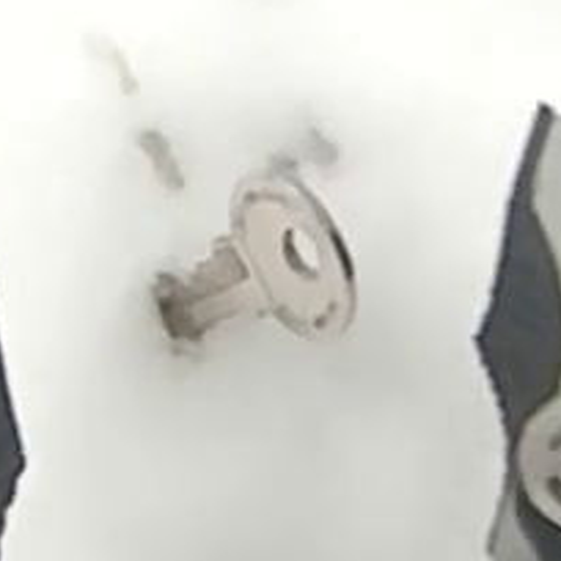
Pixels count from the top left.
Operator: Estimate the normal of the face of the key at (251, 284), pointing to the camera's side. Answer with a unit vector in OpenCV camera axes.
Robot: (-0.23, -0.04, -0.97)
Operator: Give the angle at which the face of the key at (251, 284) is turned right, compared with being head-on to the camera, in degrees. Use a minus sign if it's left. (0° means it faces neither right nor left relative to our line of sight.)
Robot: -14
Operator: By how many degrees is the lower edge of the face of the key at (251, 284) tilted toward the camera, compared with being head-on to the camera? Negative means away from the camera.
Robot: 2
